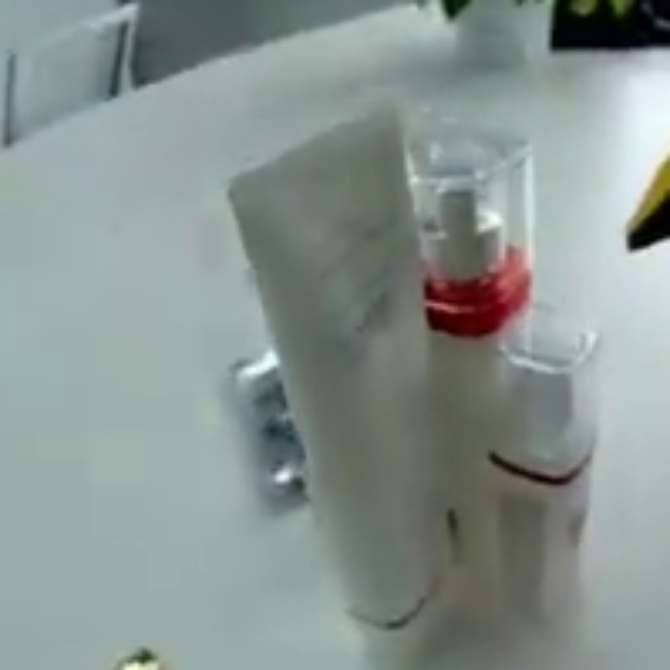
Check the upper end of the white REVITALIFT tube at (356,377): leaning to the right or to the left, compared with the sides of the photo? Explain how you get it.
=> Ends: upper (314,122); lower (404,633)
Result: left
